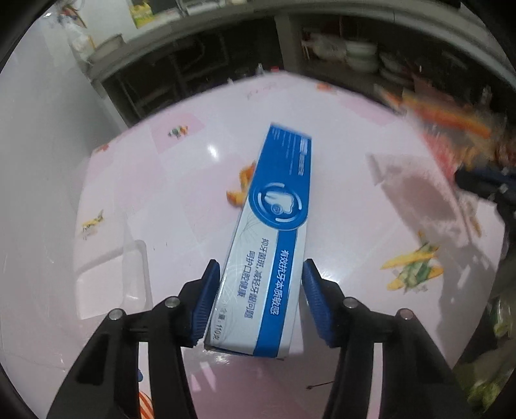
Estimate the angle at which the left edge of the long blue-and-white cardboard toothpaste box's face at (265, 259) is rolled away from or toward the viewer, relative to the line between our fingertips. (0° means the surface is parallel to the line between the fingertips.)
Toward by 11°
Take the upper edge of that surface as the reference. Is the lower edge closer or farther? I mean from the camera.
Closer
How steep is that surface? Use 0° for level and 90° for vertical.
22°
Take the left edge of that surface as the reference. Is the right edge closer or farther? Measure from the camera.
Farther
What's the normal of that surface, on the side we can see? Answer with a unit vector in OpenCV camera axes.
(0.20, -0.52, -0.83)
